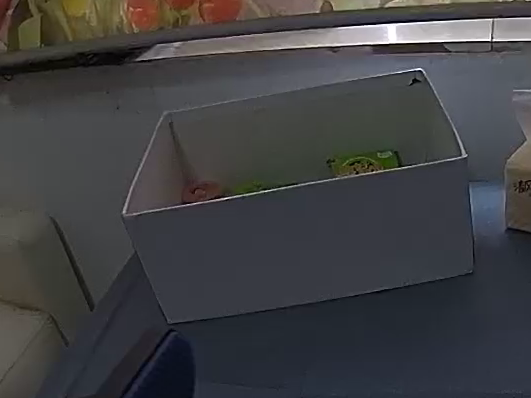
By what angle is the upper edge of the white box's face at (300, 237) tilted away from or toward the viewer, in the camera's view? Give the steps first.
Normal (right, down, forward): [-0.02, 0.53, -0.85]
Result: 35 deg toward
